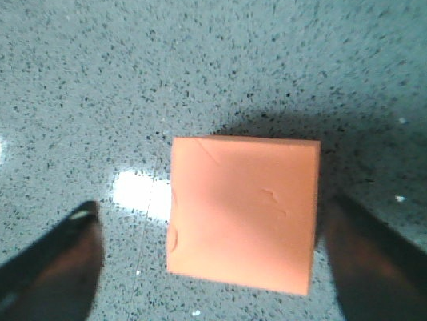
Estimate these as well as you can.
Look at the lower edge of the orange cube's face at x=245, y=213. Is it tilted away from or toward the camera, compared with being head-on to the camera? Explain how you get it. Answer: Normal (right, down, forward): [-0.29, 0.09, -0.95]
Result: away
